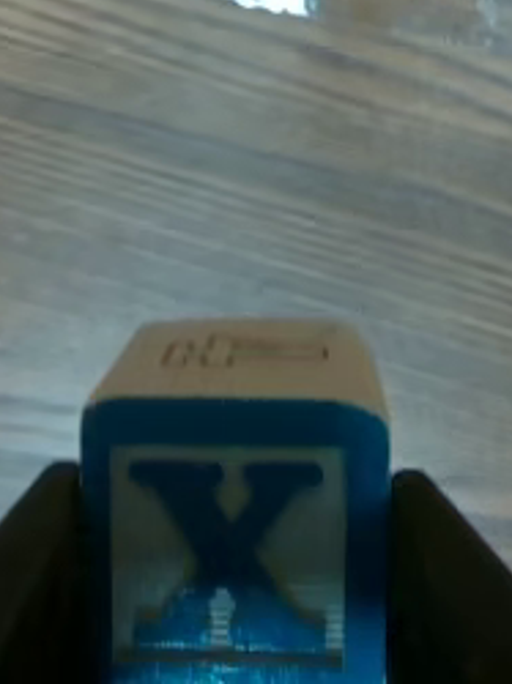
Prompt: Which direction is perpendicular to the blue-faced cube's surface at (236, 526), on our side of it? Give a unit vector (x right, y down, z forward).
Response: (-0.01, 0.20, -0.98)

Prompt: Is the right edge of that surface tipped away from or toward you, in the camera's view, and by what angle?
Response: 2° toward me

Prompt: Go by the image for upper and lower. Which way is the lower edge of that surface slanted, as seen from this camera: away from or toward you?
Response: Away from me

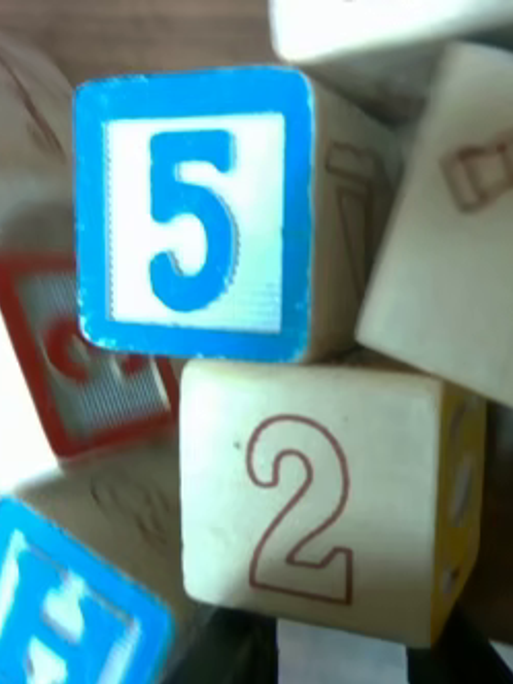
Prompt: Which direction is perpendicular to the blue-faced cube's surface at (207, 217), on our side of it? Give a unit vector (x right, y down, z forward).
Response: (-0.46, 0.09, -0.89)

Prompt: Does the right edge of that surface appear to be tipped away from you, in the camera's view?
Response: No

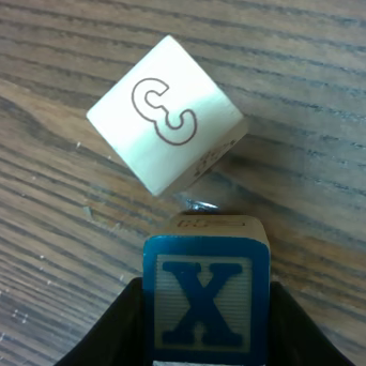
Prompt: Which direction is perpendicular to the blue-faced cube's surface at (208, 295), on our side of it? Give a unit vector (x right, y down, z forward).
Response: (-0.15, -0.05, -0.99)

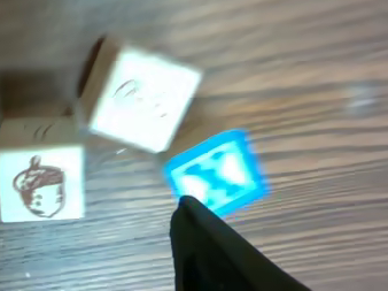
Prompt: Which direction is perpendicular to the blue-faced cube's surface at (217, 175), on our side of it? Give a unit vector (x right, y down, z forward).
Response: (0.34, 0.38, -0.86)

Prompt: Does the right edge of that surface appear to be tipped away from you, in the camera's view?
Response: Yes

